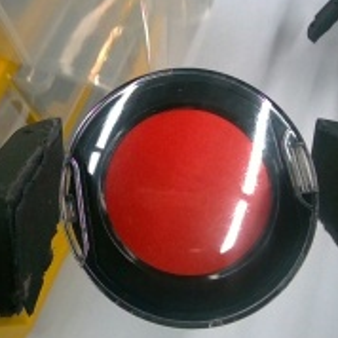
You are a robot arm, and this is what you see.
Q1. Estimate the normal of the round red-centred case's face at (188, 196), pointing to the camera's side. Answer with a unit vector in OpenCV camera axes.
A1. [0.04, -0.18, -0.98]

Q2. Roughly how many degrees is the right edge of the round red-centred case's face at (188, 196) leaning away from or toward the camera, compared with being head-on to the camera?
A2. 5 degrees away from the camera

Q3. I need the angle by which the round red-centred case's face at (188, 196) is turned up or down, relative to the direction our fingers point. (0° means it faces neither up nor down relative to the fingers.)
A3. 34 degrees up

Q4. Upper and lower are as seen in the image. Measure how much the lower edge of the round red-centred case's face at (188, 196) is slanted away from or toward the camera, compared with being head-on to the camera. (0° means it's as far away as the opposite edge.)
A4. 7 degrees toward the camera

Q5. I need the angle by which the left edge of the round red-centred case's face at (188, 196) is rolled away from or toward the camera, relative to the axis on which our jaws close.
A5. 0 degrees

